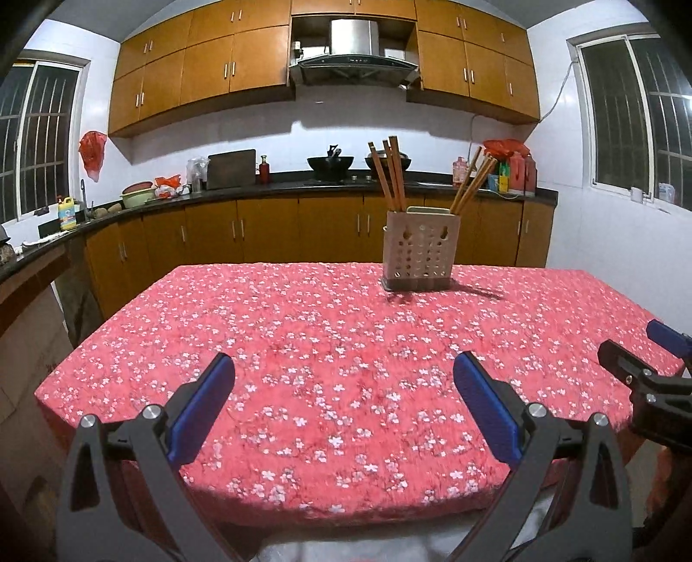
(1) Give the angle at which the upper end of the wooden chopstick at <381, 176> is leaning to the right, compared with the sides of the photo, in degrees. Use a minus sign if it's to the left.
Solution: -18
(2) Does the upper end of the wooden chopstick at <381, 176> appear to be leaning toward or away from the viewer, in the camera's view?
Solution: toward the viewer
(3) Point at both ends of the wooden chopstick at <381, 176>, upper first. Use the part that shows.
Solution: <370, 142> and <392, 210>
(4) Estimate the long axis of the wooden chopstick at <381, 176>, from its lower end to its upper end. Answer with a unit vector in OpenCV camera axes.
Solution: x=-0.34, y=-0.66, z=-0.67
